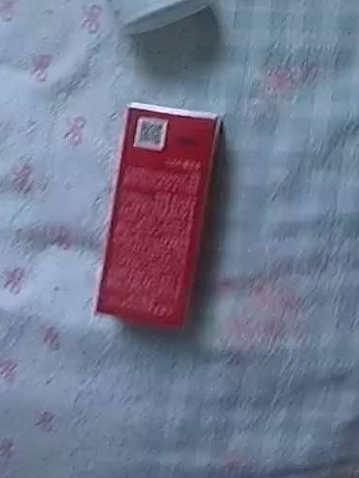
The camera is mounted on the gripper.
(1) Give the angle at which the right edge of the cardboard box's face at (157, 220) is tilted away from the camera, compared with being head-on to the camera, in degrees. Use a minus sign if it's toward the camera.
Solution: -8
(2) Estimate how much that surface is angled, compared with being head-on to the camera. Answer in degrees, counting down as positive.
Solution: 9
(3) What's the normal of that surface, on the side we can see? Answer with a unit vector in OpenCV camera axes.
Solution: [-0.10, 0.19, -0.98]
